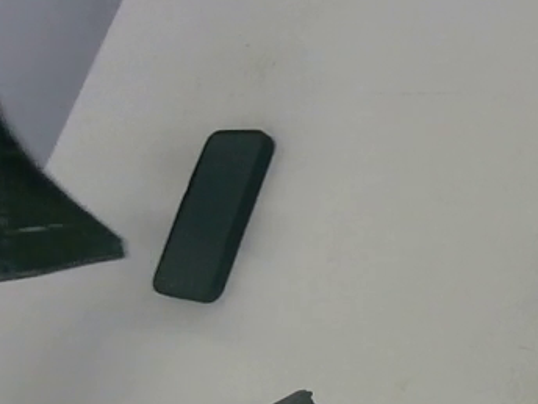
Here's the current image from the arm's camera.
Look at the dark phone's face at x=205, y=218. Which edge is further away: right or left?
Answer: Left
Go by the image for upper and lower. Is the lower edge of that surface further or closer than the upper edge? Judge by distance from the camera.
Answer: Closer
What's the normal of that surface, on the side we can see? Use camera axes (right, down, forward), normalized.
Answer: x=-0.66, y=-0.43, z=-0.61
